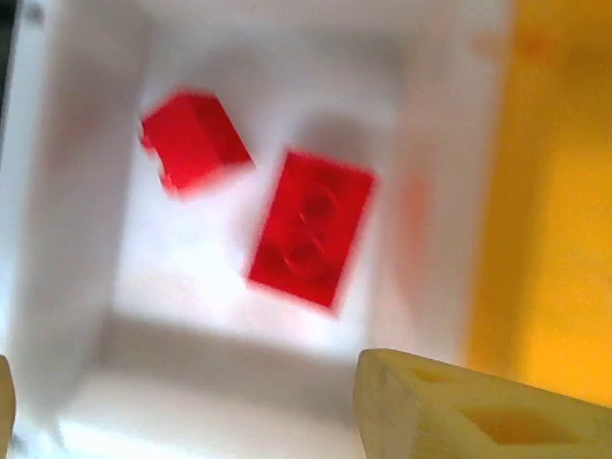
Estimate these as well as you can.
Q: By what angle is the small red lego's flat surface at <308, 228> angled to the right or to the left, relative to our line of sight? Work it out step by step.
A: Normal (right, down, forward): [-0.09, 0.08, -0.99]
Result: 5 degrees to the left
